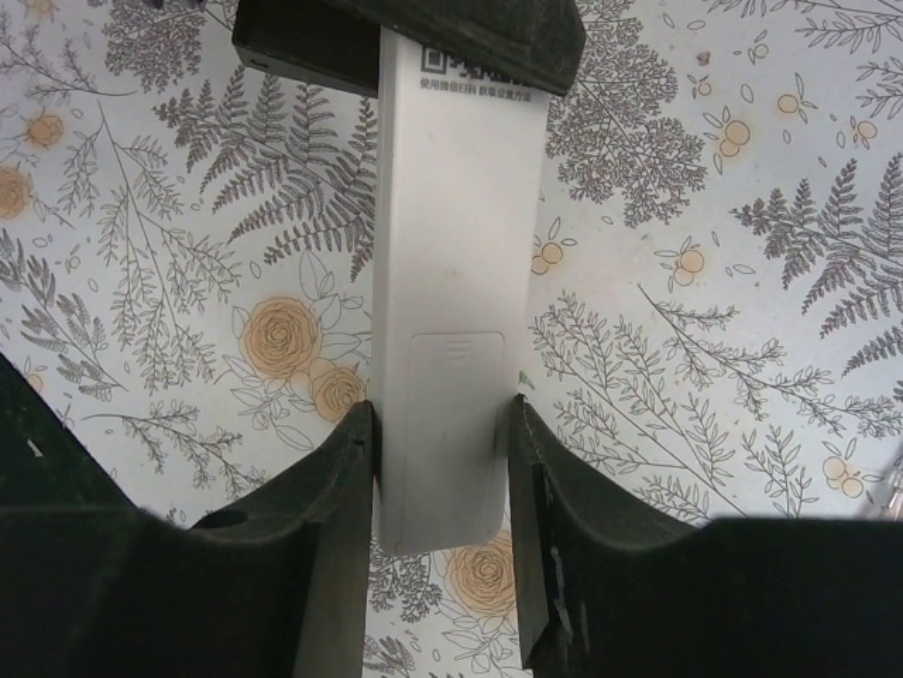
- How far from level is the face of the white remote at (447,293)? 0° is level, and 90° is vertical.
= 32 degrees
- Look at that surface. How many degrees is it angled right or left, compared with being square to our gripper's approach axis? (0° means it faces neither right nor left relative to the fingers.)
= Right by 21 degrees
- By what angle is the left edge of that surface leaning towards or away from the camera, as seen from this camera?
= Towards by 18 degrees
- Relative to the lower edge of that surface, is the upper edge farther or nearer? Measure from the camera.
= Nearer
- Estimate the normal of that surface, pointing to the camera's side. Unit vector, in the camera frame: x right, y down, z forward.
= [0.31, 0.28, -0.91]
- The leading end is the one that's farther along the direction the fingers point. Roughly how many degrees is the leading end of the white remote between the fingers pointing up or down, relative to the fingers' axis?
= Up by 56 degrees
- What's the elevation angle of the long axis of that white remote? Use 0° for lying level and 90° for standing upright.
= 17 degrees
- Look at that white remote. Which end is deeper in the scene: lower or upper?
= Lower
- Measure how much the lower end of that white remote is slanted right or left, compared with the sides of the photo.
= Left by 5 degrees
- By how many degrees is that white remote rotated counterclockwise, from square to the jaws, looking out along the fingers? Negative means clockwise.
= -6
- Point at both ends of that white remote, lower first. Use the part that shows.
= (431,556) and (475,34)
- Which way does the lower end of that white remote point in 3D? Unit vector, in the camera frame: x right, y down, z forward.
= [-0.08, 0.96, 0.27]
